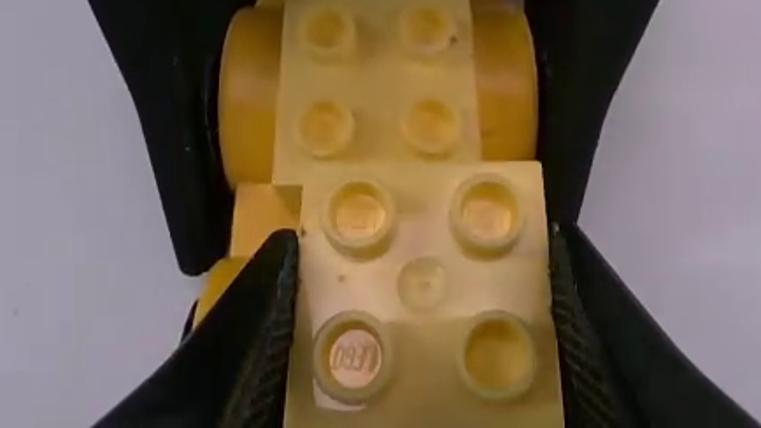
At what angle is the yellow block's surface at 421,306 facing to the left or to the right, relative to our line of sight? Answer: 1° left
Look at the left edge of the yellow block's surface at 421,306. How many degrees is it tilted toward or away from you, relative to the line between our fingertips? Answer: 0°
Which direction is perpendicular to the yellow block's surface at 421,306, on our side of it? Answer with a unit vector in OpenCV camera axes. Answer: x=-0.07, y=-0.17, z=-0.98
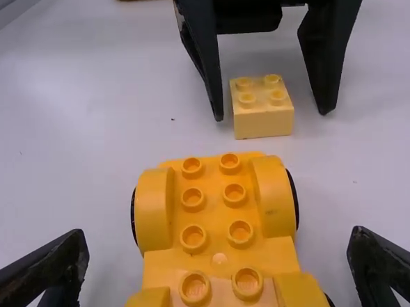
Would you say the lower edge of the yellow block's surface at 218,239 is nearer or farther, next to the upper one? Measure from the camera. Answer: nearer
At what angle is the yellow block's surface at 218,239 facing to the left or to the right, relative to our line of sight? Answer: 4° left
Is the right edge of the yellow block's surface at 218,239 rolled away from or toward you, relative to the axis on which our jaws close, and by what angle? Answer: 3° toward
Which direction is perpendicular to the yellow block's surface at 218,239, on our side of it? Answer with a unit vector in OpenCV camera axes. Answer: x=-0.10, y=-0.68, z=-0.73
